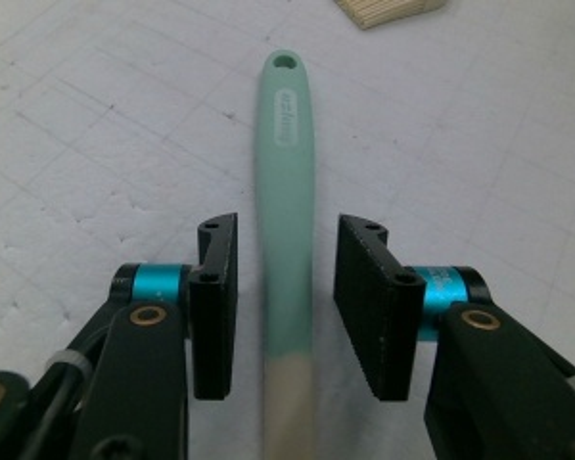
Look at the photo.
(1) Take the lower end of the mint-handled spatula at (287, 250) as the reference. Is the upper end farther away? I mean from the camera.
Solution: yes
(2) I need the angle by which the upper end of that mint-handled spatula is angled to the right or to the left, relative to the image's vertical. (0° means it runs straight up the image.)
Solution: to the left by 1°
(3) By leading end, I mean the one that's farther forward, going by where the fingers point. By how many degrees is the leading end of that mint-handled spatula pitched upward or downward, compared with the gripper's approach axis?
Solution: upward by 47°
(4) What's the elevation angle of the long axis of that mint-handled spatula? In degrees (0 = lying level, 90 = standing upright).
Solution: 3°
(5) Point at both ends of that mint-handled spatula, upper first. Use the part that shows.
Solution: (284, 50) and (290, 459)
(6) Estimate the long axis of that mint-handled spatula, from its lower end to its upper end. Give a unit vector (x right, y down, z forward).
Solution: [-0.01, -0.90, 0.43]
